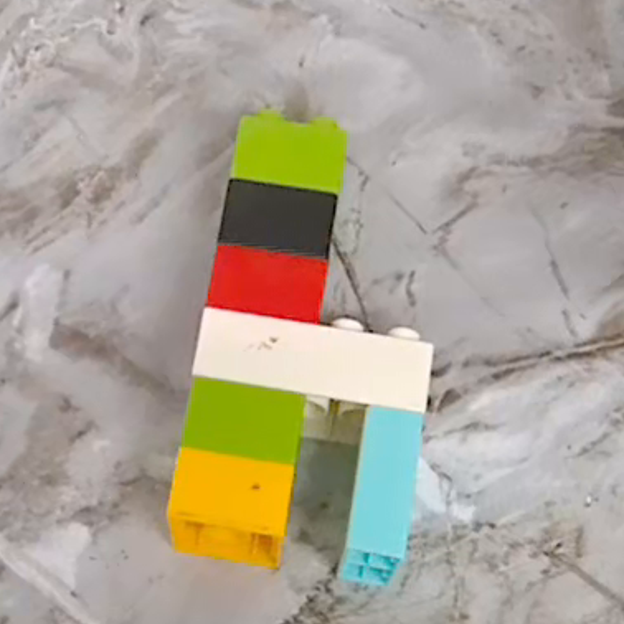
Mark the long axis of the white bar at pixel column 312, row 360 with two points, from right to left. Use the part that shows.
column 431, row 380 and column 195, row 341
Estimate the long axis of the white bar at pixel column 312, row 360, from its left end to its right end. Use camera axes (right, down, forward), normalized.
[0.99, 0.16, 0.03]
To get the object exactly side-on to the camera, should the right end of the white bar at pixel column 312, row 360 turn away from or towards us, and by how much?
turn it towards us by 2 deg
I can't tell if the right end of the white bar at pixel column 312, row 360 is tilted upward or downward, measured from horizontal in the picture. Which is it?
downward
